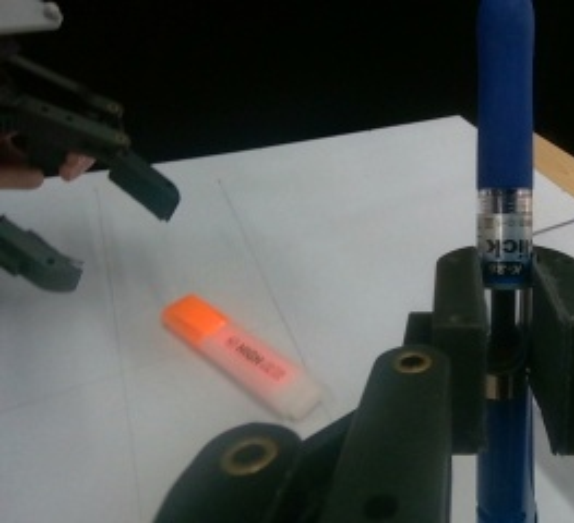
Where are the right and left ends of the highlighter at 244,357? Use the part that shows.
313,407 and 171,303
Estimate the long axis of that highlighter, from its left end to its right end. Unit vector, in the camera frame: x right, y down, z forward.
x=0.66, y=0.41, z=-0.64
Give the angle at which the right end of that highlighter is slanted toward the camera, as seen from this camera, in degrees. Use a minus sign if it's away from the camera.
38
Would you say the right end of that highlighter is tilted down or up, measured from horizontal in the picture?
Down
